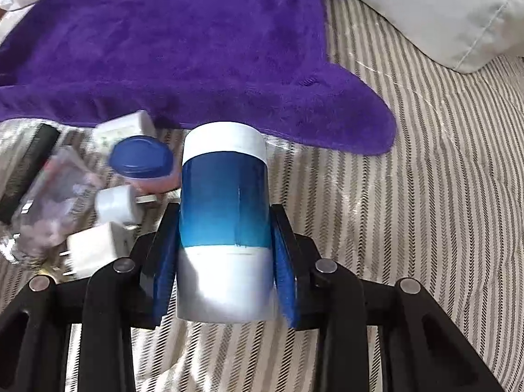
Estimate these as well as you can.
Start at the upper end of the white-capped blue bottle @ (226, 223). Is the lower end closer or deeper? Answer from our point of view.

closer

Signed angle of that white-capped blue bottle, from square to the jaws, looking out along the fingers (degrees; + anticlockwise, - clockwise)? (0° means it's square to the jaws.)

0

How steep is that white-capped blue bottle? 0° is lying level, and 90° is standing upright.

5°

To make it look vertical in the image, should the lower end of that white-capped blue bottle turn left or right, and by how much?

0°

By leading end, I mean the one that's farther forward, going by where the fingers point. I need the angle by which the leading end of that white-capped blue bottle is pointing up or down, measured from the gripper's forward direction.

49° up

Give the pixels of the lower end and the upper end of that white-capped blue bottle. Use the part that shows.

(225, 323) and (226, 122)

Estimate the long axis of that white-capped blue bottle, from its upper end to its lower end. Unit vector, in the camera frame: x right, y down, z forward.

x=0.04, y=0.97, z=-0.25

